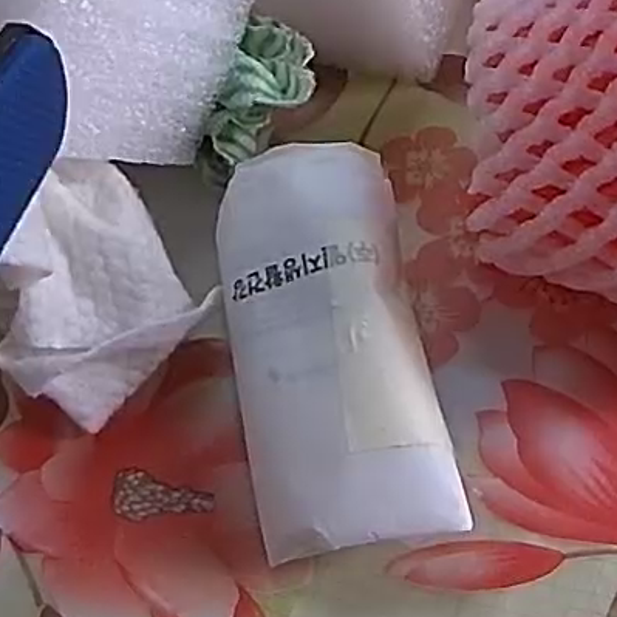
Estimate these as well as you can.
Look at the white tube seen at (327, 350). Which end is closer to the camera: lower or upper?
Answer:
lower
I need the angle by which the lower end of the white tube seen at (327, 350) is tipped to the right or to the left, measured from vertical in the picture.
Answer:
11° right
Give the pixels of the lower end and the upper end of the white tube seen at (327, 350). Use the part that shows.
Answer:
(370, 552) and (291, 144)
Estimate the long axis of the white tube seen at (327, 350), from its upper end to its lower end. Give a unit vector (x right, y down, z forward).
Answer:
[0.13, 0.90, -0.41]
